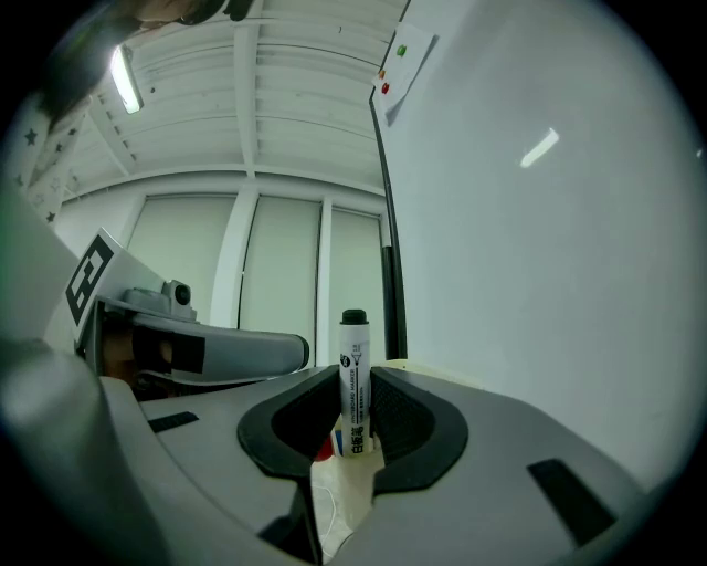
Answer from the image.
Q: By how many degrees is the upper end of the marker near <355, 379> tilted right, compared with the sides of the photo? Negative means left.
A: -1
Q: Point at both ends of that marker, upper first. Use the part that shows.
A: <354, 310> and <356, 456>
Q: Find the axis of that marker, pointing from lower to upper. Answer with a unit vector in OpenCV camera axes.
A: [-0.01, -0.99, 0.15]
